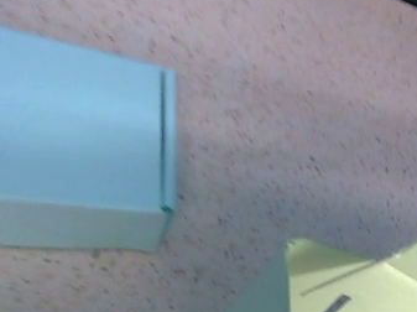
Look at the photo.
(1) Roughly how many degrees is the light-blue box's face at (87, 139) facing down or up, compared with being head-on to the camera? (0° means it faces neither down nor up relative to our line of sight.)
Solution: 35 degrees up
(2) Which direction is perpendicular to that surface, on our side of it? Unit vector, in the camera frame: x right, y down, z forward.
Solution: [0.26, -0.55, -0.79]
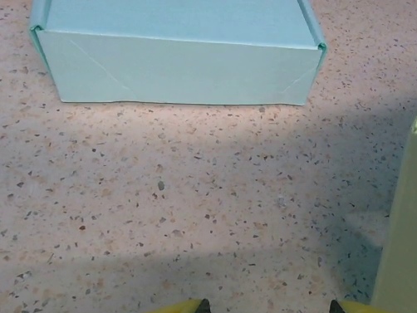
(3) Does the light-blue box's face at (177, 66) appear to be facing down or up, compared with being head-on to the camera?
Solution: down
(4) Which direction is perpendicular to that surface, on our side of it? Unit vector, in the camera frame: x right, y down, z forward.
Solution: [0.10, 0.72, -0.69]
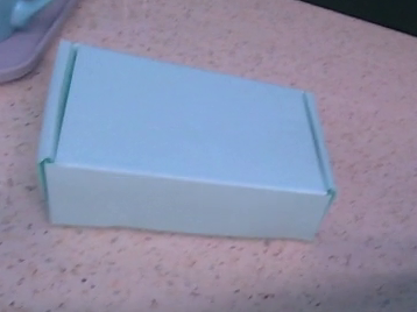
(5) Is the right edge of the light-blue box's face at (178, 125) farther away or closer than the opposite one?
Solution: farther away
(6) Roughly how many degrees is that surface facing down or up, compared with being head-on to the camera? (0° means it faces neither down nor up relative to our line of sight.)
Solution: 50 degrees up
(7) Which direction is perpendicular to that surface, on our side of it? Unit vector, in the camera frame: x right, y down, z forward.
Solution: [0.17, -0.72, -0.68]
